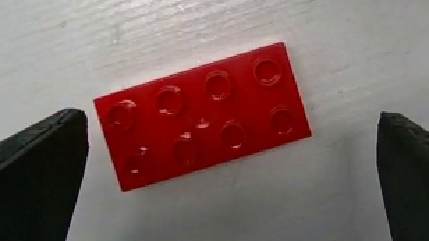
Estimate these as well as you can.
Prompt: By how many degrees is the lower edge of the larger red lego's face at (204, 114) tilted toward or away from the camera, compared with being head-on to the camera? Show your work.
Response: Normal (right, down, forward): (-0.13, 0.01, -0.99)
Result: 0 degrees

